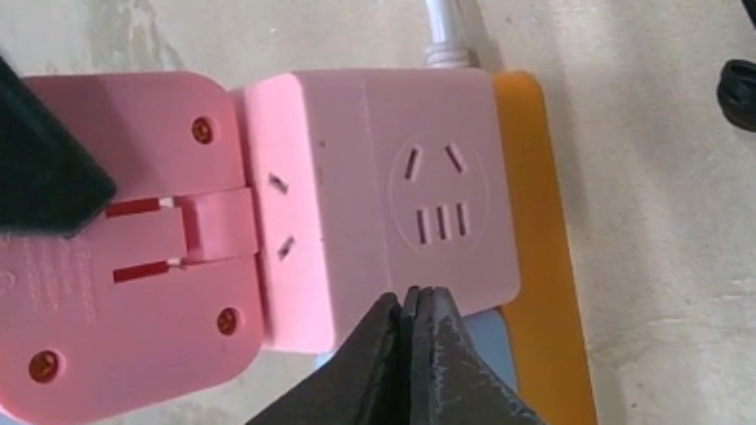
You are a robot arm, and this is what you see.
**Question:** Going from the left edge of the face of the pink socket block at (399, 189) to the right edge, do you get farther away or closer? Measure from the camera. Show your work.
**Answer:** Normal (right, down, forward): x=0.63, y=-0.01, z=-0.78
Result: Farther away.

